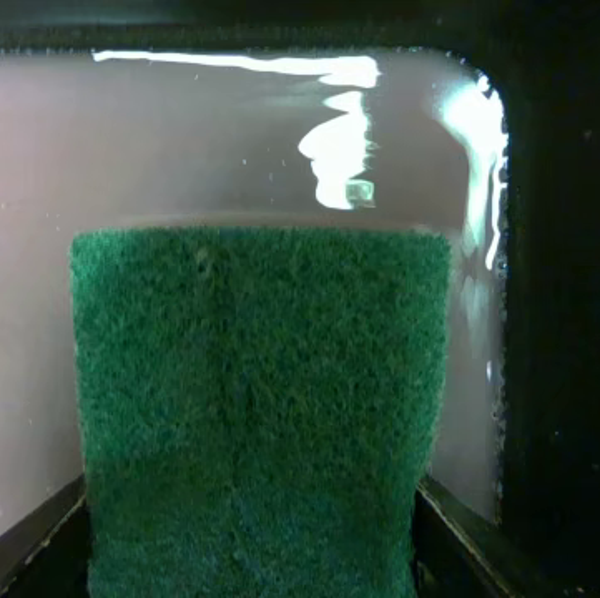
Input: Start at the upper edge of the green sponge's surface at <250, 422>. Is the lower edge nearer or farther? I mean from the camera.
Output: Farther
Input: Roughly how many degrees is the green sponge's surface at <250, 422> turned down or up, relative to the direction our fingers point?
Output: Up by 20 degrees
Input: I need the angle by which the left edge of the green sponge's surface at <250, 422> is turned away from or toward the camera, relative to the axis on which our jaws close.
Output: Away from the camera by 1 degree
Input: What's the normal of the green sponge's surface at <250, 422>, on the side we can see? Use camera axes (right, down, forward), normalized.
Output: [0.07, 0.08, -0.99]
